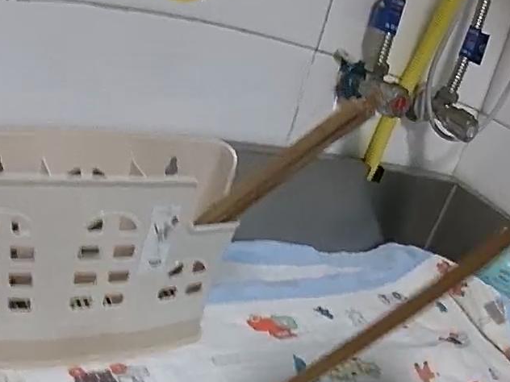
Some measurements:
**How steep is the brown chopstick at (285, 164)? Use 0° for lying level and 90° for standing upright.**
60 degrees

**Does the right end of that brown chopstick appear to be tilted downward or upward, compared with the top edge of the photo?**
Upward

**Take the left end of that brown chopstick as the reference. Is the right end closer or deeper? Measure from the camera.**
Closer

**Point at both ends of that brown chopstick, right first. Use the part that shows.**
(369, 99) and (201, 231)

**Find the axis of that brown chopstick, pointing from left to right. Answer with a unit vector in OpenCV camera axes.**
x=0.68, y=-0.54, z=-0.48

